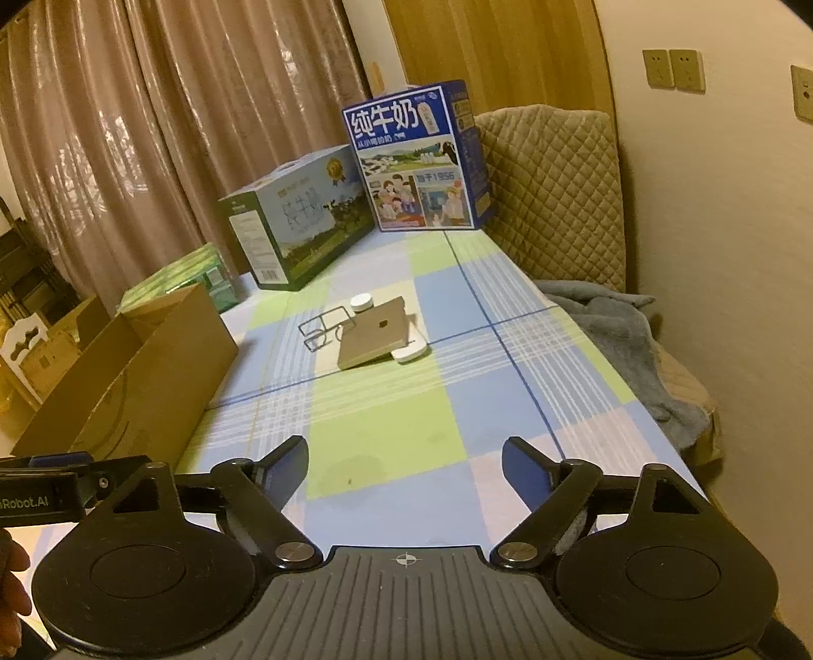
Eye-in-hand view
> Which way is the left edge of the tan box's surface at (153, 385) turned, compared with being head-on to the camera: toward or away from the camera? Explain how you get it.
Normal (right, down, forward): [0.97, -0.15, -0.19]
Result: toward
